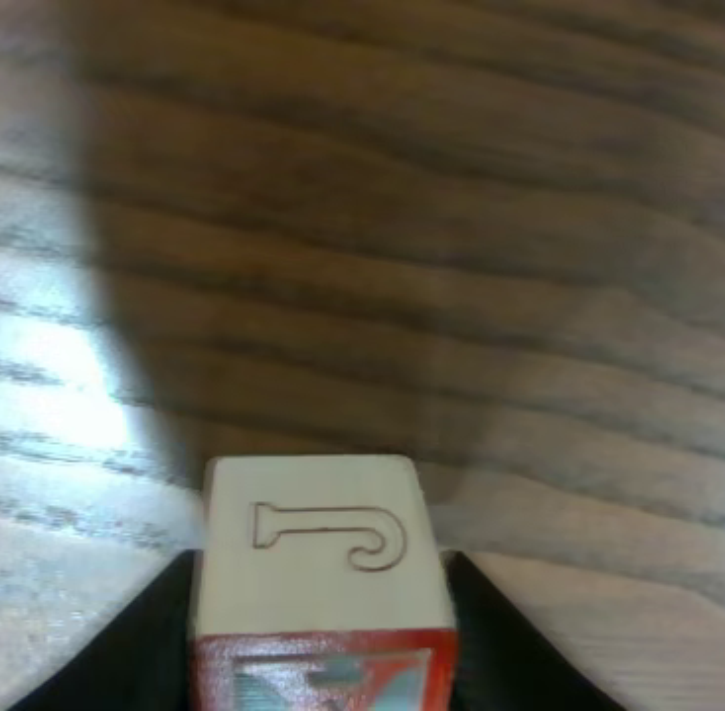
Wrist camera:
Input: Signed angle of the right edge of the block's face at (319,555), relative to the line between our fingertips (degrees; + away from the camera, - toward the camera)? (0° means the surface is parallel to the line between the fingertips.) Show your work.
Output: Normal (right, down, forward): (0.07, -0.81, -0.58)
Line between the fingertips: (1.00, 0.01, 0.07)
Result: 1
